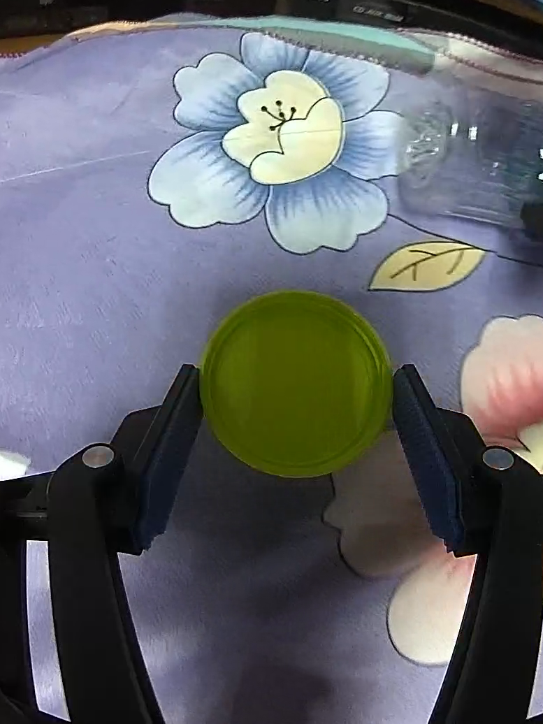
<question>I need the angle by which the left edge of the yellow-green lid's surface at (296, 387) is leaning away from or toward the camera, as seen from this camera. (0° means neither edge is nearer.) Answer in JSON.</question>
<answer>{"direction": "toward", "degrees": 7}</answer>
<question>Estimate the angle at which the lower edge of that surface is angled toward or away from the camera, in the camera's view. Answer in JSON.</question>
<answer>{"direction": "toward", "degrees": 6}</answer>
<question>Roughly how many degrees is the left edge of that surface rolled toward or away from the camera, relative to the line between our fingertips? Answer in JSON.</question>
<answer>{"direction": "toward", "degrees": 6}</answer>
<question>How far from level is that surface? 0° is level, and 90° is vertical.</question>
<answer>8°</answer>
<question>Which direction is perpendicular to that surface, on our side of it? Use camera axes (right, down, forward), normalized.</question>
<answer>(0.07, -0.17, -0.98)</answer>
